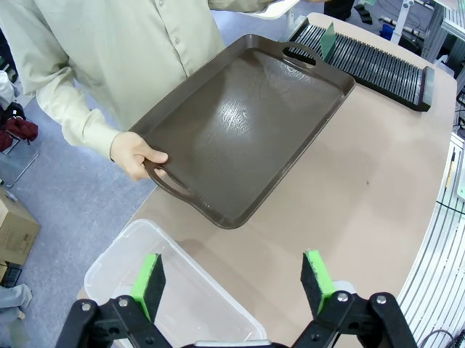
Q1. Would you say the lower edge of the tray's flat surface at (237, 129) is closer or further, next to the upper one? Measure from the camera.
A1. closer

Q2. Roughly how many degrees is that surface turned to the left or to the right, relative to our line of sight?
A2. 10° left

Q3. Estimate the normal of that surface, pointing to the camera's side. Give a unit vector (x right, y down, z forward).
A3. [-0.17, -0.42, -0.89]

